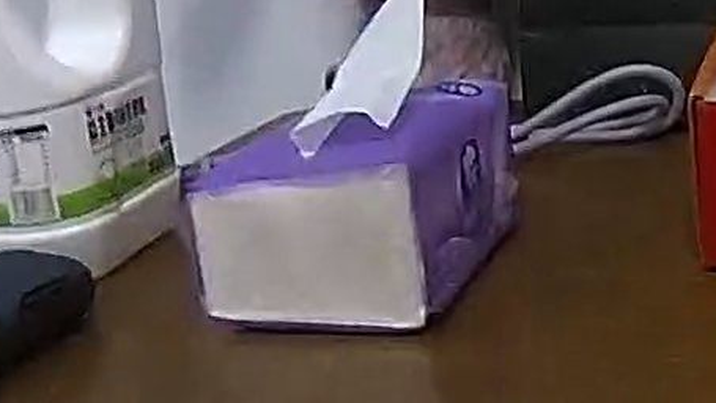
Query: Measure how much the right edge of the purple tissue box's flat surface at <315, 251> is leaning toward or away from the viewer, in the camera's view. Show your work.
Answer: Normal (right, down, forward): x=-0.38, y=0.30, z=-0.87
Result: Toward by 26°.
